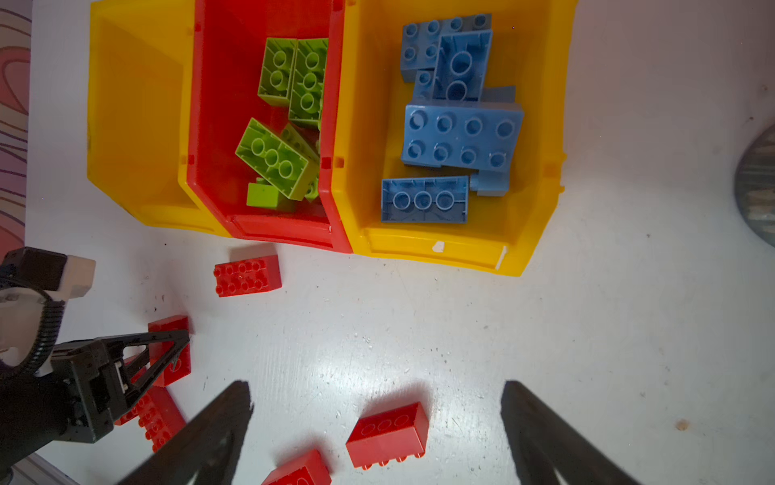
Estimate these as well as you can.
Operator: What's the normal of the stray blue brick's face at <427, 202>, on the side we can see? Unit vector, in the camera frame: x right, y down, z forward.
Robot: (-0.26, -0.03, -0.96)
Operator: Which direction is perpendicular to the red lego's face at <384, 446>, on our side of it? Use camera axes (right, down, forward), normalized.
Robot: (-0.26, 0.02, -0.97)
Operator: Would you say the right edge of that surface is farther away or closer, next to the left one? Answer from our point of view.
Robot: Closer.
